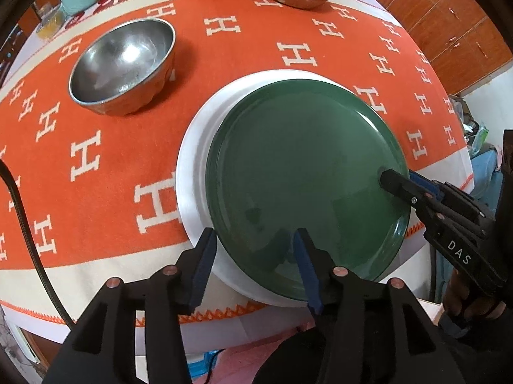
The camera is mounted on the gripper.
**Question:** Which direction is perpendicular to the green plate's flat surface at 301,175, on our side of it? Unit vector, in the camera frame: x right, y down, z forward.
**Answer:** x=0.13, y=-0.13, z=-0.98

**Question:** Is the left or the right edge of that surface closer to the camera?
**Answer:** The left edge

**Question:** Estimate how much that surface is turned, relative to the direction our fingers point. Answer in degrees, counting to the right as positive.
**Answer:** 6

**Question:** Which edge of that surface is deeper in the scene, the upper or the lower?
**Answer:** The upper edge

